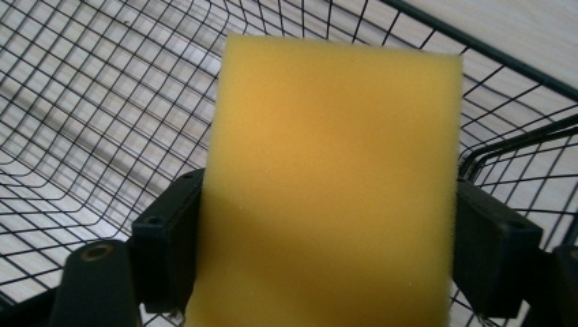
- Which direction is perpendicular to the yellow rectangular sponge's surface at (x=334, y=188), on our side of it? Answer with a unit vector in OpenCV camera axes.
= [-0.05, -0.03, -1.00]
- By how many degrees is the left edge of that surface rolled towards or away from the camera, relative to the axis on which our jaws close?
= 3° away
